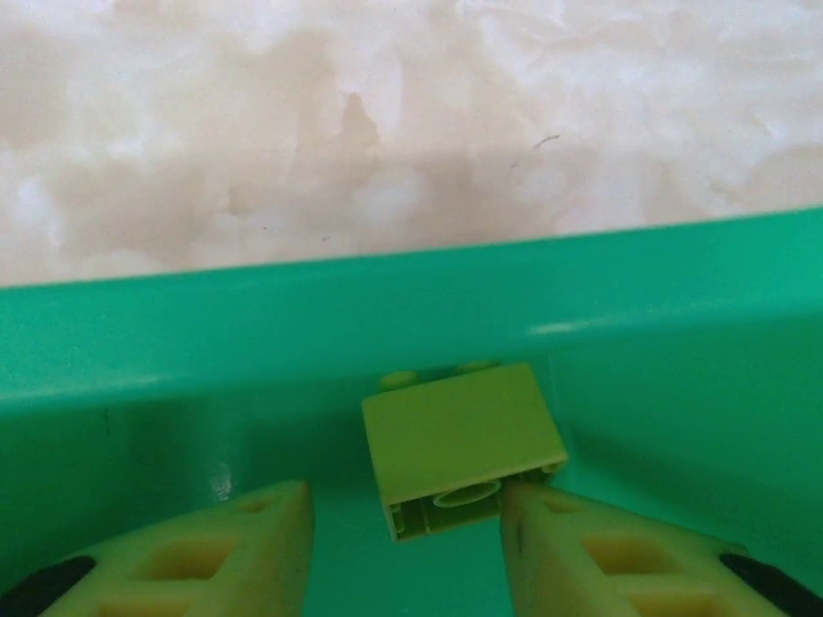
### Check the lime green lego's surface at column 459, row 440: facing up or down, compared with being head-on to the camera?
up

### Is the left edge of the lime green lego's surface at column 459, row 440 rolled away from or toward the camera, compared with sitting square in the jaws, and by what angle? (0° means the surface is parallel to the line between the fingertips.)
3° away from the camera

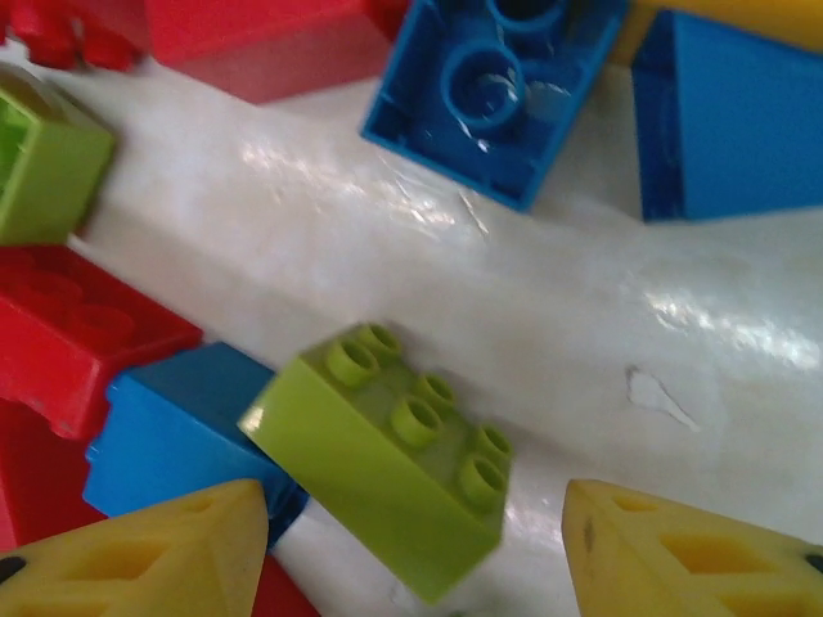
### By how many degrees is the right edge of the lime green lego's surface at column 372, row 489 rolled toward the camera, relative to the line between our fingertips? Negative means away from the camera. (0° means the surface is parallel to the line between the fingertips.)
13

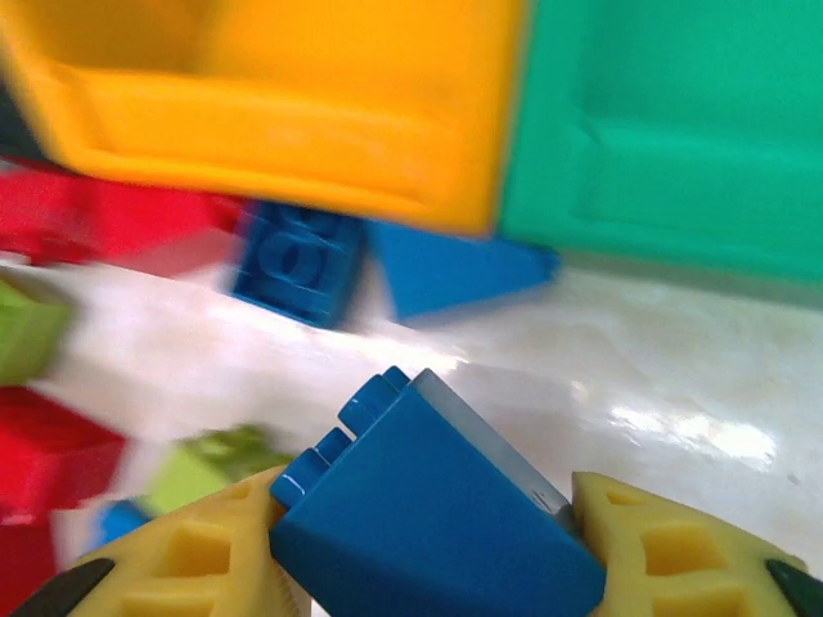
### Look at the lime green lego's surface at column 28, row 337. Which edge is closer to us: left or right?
the left edge

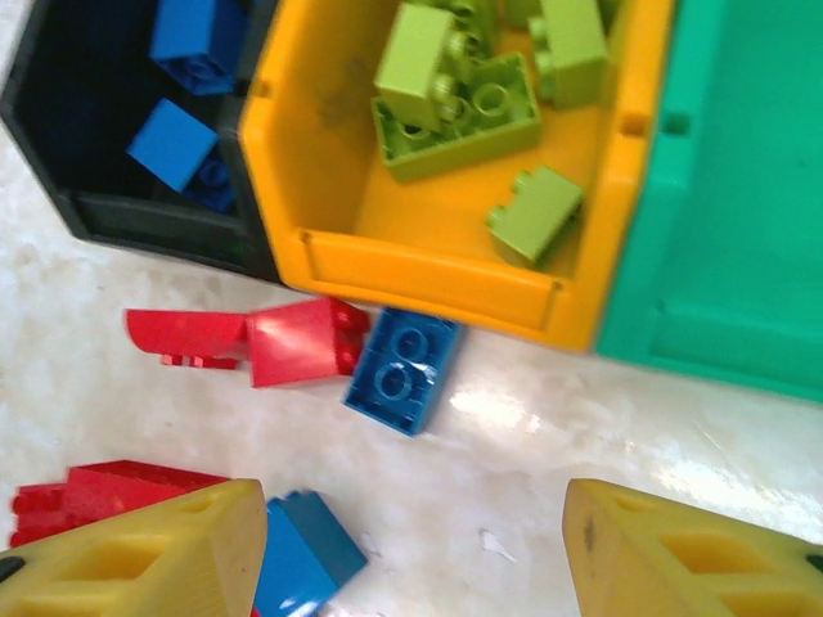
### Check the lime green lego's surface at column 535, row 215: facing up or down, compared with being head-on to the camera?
up

